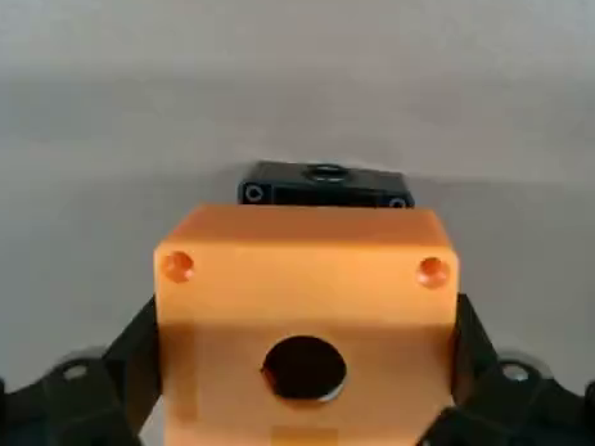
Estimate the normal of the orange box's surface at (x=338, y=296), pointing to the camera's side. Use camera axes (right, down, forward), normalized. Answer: [-0.07, 0.33, -0.94]
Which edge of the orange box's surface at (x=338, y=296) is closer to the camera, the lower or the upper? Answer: upper
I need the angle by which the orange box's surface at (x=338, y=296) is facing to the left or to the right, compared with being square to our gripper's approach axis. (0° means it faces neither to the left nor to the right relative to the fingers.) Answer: right by 1 degree
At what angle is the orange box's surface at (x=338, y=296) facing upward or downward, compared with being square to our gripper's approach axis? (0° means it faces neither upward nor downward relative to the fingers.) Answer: down by 3 degrees
